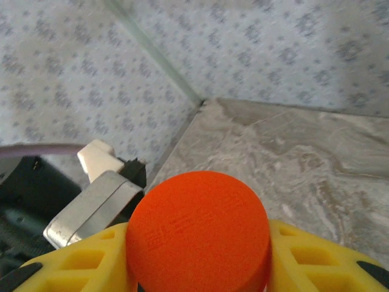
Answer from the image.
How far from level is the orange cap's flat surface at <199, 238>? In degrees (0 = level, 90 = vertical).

29°.

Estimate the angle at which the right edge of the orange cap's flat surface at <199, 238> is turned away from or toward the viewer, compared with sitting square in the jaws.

5° toward.

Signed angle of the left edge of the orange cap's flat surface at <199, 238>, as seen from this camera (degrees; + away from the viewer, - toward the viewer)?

5

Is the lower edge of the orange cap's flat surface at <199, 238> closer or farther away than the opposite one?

Closer.

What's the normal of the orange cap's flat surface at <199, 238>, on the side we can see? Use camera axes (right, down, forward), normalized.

[-0.10, -0.62, -0.77]

